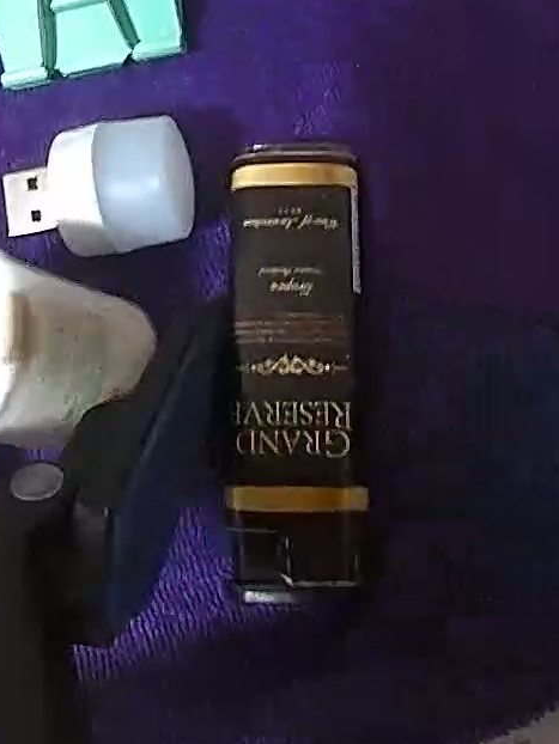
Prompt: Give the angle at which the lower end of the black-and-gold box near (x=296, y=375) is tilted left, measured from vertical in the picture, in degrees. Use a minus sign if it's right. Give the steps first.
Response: Ends: lower (x=300, y=603); upper (x=297, y=144)
Result: 0

